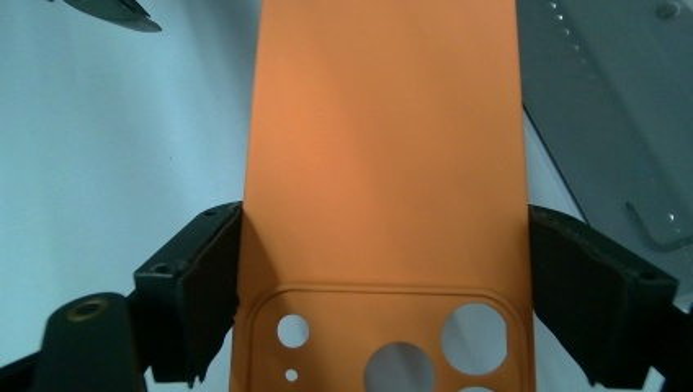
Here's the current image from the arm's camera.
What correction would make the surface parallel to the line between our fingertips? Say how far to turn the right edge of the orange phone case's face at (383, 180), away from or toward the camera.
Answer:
turn it away from the camera by 2°
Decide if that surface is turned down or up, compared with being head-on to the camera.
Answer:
up
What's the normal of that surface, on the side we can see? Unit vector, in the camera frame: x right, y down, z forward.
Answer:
x=-0.03, y=-0.18, z=-0.98
